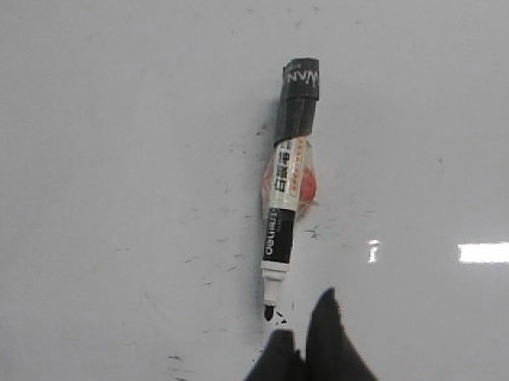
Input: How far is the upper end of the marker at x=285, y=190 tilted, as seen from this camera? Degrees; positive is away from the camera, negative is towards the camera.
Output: 6
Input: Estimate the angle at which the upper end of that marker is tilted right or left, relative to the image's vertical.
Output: 8° right
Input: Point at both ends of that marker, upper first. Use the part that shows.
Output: x=304, y=57 and x=266, y=319
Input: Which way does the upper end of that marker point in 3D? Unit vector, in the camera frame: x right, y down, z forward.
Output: x=0.15, y=-0.98, z=0.10
